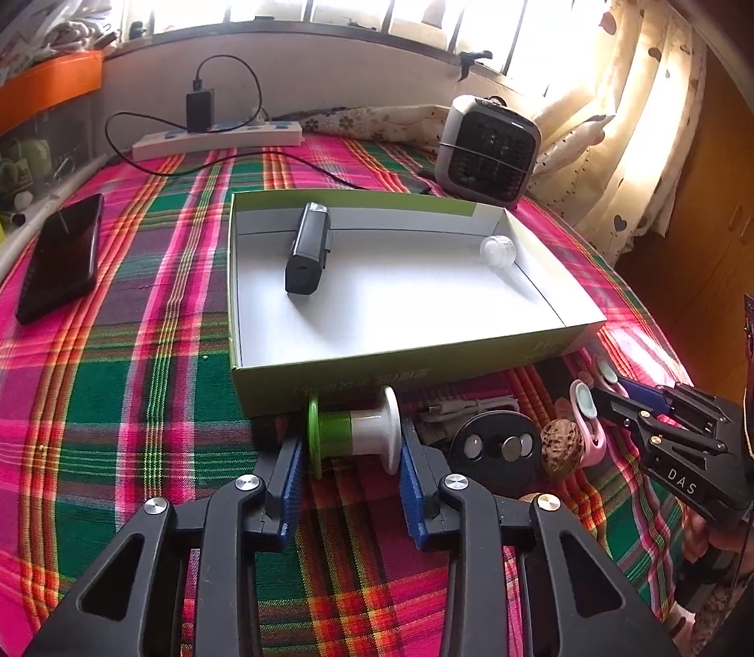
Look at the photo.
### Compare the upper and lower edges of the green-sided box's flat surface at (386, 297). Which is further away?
The upper edge

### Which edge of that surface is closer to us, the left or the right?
The left edge

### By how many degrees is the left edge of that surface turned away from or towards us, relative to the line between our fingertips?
Towards us by 9°

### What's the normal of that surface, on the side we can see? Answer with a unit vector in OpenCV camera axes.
x=0.23, y=-0.65, z=-0.72

